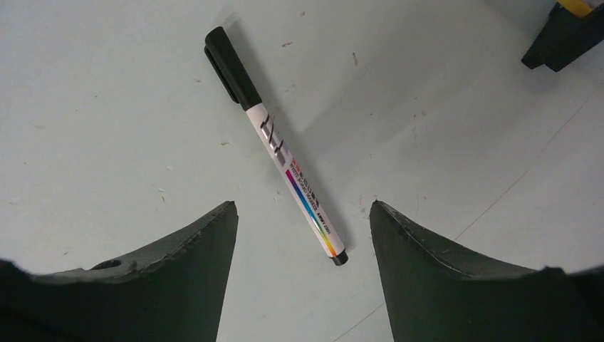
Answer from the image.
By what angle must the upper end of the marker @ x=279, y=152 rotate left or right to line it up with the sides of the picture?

Turn it 30° right

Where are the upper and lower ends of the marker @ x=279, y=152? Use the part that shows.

x=208, y=32 and x=344, y=263

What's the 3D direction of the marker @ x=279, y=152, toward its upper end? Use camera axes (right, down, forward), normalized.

x=-0.49, y=-0.85, z=-0.17

